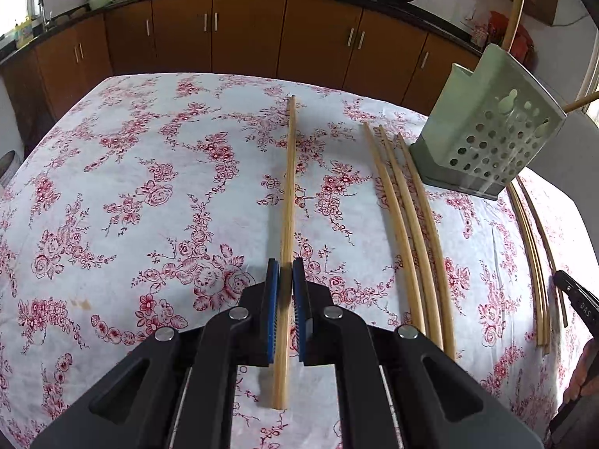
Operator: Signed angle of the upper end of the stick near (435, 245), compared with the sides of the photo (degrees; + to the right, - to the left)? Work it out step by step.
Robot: Ends: upper (398, 133); lower (450, 360)
Result: -13
